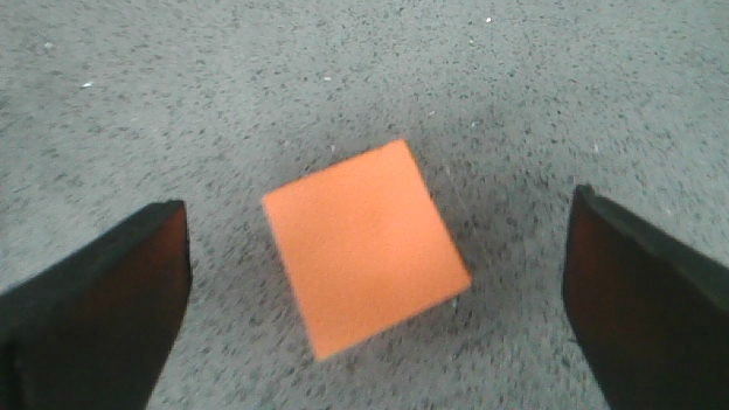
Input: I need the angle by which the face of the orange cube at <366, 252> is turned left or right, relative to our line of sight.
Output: 3 degrees right
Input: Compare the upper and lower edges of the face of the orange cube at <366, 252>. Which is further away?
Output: the upper edge
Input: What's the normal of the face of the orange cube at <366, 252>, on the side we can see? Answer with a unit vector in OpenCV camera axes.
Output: [0.05, -0.28, -0.96]
